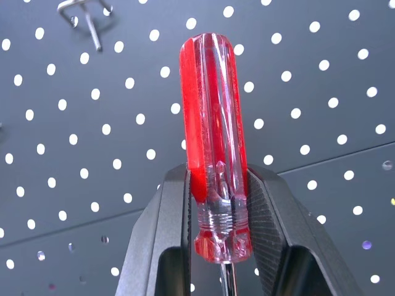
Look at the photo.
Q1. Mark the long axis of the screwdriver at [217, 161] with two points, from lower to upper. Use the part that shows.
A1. [231, 295] and [203, 33]

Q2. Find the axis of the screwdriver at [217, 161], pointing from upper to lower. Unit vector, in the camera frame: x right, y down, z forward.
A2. [0.10, 0.99, -0.07]

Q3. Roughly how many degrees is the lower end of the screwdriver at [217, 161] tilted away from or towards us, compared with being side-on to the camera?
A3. 1 degree towards us

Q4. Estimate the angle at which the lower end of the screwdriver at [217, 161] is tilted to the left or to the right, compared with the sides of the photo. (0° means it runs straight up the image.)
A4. 6 degrees to the right

